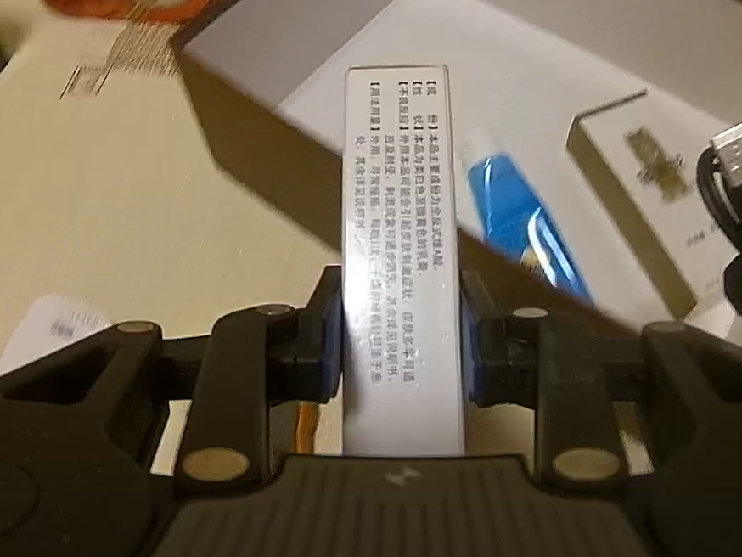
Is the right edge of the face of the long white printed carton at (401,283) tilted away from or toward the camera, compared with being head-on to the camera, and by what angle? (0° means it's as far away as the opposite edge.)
3° toward the camera
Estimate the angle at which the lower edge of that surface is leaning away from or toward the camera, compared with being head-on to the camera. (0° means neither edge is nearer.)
13° toward the camera
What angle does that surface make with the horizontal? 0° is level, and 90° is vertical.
10°
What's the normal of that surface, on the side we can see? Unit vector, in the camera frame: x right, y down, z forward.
[-0.09, -0.23, -0.97]
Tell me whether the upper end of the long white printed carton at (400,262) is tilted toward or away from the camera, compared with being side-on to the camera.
away from the camera
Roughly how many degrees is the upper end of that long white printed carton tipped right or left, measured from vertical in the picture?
0°
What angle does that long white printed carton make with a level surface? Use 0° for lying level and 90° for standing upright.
10°
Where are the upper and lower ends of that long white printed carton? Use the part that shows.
(402,65) and (399,456)
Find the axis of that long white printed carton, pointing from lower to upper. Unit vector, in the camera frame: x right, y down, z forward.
[0.02, -0.97, 0.23]
